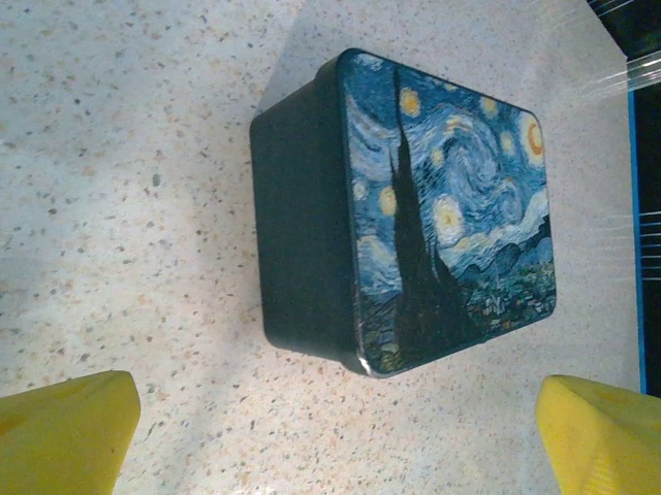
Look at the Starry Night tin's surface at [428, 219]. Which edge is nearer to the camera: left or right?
The left edge
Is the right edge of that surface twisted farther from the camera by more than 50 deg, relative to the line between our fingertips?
No
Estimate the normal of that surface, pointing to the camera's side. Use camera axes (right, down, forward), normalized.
x=0.63, y=-0.07, z=-0.78
